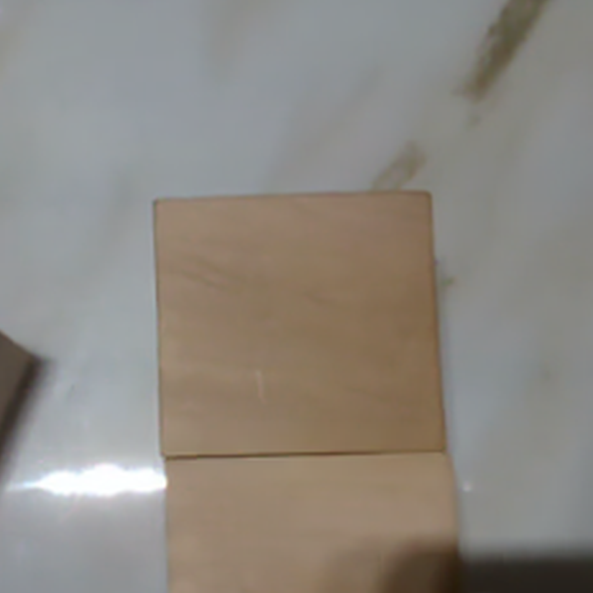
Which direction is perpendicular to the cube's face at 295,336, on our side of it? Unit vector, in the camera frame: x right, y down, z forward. (0.04, -0.18, -0.98)
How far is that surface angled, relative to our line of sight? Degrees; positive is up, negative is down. 9
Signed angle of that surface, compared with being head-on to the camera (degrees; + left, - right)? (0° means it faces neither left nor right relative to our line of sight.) -2
